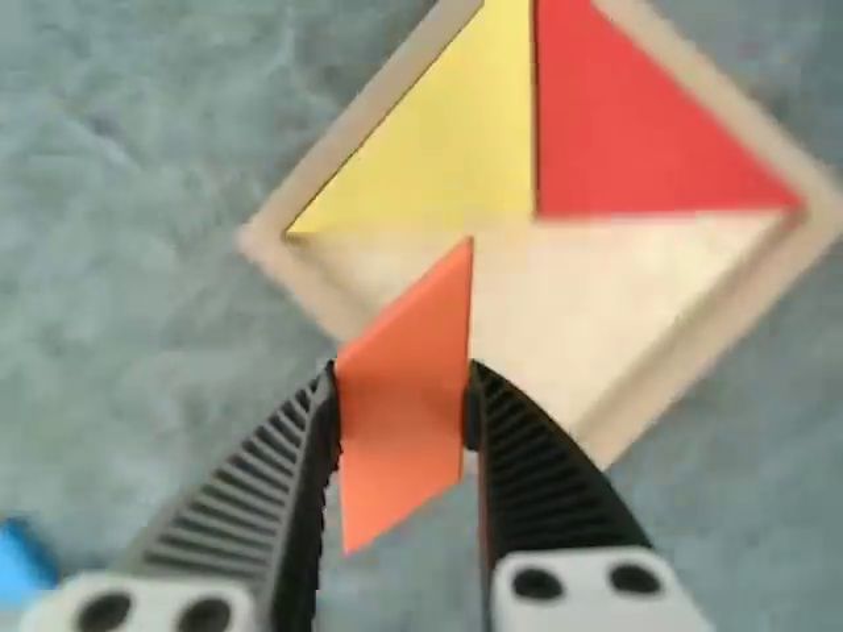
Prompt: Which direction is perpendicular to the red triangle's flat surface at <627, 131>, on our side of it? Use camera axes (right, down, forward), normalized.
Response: [-0.05, 0.12, -0.99]

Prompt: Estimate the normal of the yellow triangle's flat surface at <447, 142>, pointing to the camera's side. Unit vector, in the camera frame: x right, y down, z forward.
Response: [-0.04, 0.14, -0.99]

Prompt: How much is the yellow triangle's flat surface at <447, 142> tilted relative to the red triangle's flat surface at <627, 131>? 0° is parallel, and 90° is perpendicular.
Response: 1°

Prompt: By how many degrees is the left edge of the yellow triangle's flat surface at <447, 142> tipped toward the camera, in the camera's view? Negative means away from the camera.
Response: 0

